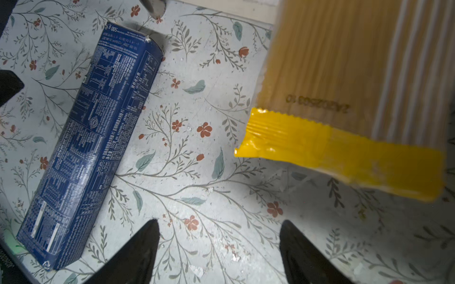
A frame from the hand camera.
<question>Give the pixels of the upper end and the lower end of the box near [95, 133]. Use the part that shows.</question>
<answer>[139, 30] and [37, 271]</answer>
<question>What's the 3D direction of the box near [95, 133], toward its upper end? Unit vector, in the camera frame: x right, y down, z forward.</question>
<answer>[0.40, -0.92, 0.01]</answer>
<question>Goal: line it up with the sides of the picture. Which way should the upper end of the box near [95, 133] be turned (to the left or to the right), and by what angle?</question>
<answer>turn it 23° left</answer>
